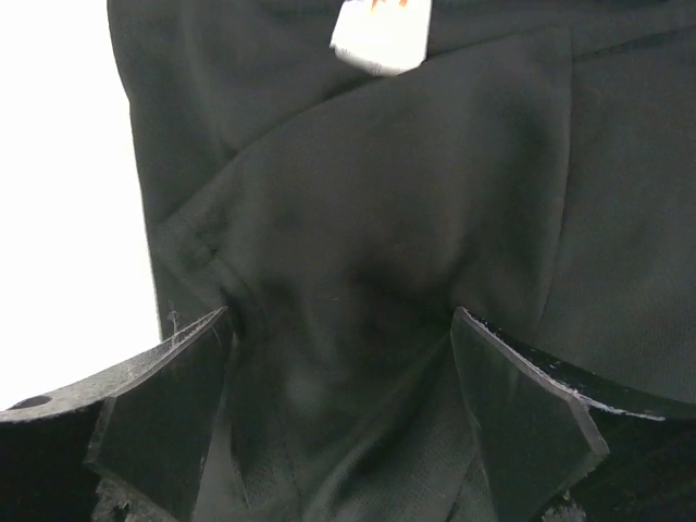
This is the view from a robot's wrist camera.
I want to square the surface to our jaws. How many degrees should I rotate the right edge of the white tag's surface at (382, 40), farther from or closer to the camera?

Turn it 6° farther from the camera.

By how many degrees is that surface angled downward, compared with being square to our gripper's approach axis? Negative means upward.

-44

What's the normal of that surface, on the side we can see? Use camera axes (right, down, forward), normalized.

x=-0.09, y=0.09, z=-0.99

